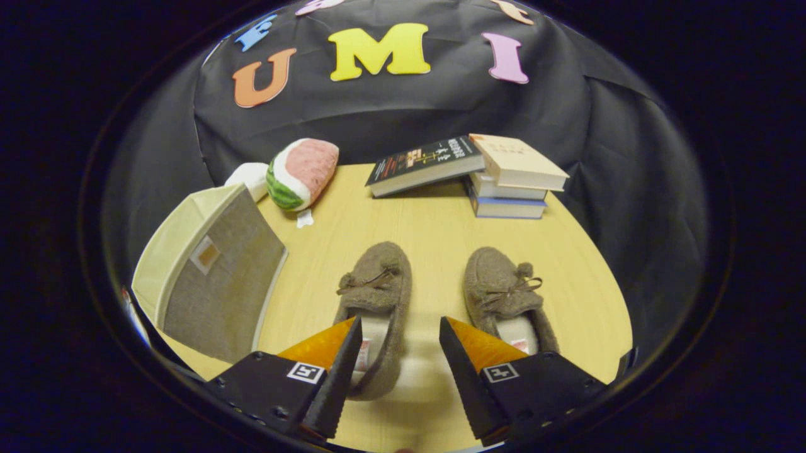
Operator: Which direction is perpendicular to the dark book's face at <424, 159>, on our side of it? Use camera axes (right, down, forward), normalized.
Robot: (-0.41, -0.67, -0.62)
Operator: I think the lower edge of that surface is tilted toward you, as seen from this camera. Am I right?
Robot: Yes.
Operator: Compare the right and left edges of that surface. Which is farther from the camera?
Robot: Left.
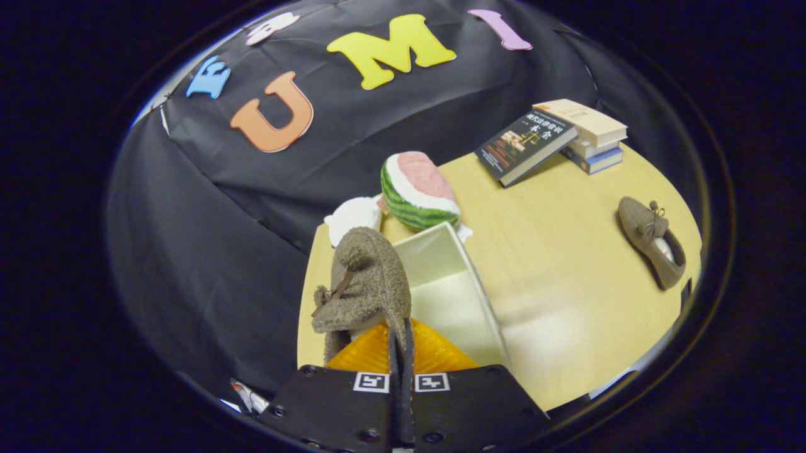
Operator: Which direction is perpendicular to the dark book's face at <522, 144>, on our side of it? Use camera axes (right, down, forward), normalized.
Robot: (-0.77, -0.38, -0.52)
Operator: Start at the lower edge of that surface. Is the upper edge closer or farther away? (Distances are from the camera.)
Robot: Farther away.
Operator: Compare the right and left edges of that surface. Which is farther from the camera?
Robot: Left.
